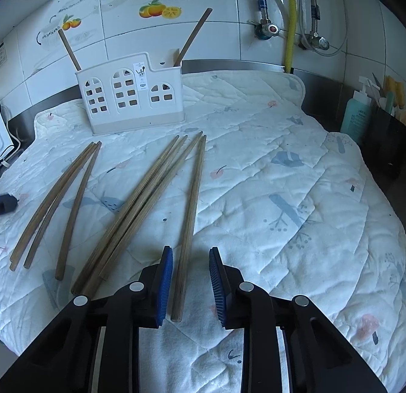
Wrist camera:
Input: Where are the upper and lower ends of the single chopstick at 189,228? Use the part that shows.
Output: 203,135 and 174,321
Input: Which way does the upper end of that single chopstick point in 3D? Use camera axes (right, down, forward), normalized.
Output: (0.08, -0.70, 0.71)
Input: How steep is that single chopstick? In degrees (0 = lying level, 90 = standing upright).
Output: 0°
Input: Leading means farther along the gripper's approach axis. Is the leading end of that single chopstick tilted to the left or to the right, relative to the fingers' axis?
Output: right
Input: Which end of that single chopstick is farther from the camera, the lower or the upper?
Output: upper
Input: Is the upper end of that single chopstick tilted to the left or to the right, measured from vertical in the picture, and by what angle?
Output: right by 9°
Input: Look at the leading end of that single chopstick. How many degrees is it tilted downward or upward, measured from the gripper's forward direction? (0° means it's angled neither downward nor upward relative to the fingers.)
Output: up by 33°
